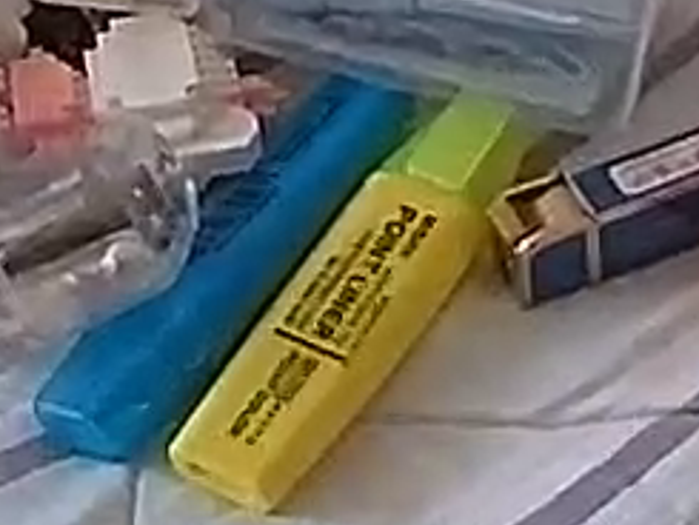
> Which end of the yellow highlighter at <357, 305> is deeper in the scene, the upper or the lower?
upper
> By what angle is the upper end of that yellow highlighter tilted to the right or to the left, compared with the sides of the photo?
37 deg right
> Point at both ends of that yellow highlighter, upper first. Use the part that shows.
<499, 107> and <209, 495>
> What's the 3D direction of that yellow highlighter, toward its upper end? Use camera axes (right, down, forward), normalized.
x=0.51, y=-0.71, z=0.49
